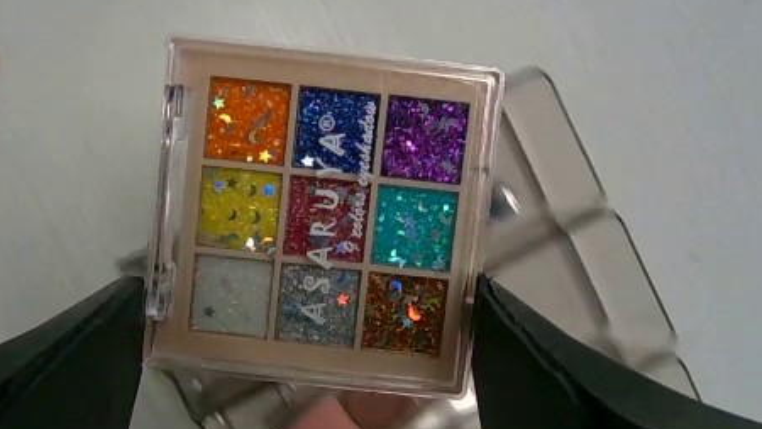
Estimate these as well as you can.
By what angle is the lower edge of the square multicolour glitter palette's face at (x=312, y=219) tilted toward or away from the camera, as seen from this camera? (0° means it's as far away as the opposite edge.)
5 degrees away
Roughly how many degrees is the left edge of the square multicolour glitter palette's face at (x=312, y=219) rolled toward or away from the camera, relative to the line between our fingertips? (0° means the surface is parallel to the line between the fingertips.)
5 degrees toward
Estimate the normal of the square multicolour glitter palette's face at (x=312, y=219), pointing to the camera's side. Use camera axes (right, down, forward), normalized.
[0.15, 0.08, -0.99]
